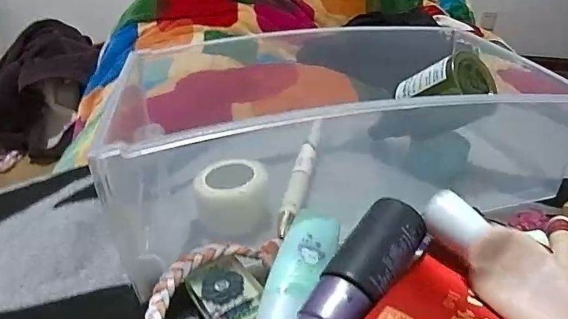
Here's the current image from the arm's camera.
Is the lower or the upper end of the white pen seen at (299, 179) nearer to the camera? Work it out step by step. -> Ends: upper (320, 120); lower (280, 239)
Axis, lower to upper (right, down, forward): x=0.26, y=-0.86, z=-0.43
Result: Upper
